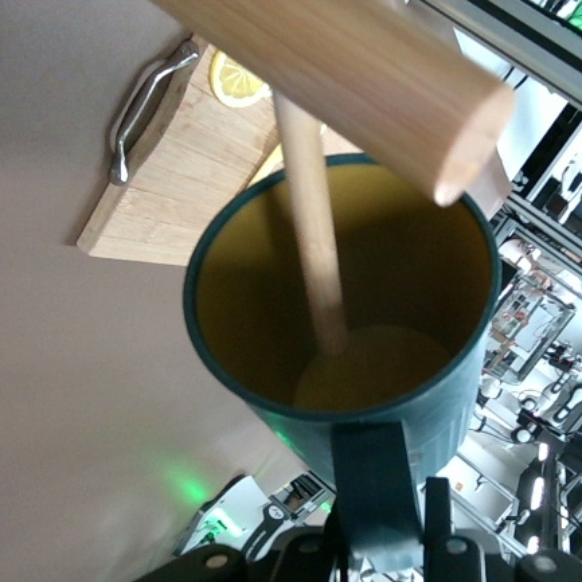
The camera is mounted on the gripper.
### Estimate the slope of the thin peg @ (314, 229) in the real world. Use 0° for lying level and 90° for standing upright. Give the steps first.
Ends: lower (334, 354); upper (293, 92)
Axis, upper to lower (right, down, forward): [0.15, 0.73, 0.67]
Up: [0.72, 0.58, -0.39]
Result: 15 degrees

